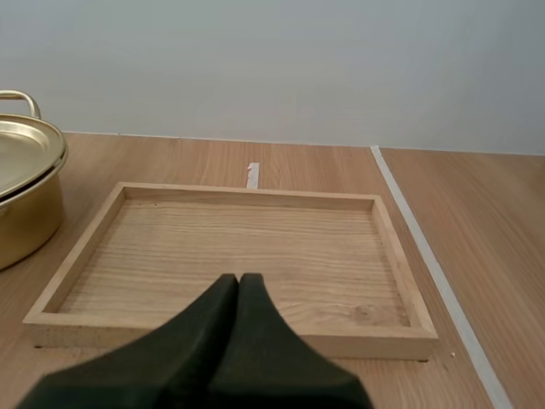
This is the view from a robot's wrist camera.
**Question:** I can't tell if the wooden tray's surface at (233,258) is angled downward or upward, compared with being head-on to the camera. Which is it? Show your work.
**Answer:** Normal (right, down, forward): (0.05, -0.80, -0.60)
Result: Up.

